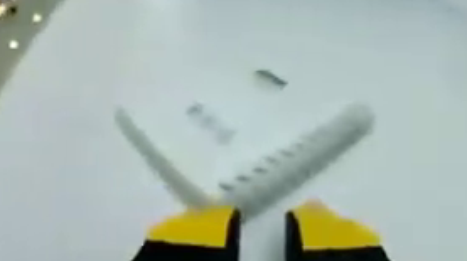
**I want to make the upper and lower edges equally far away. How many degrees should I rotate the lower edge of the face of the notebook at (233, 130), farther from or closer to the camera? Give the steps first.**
Normal (right, down, forward): [0.08, -0.78, -0.62]
Result: turn it 52° farther from the camera

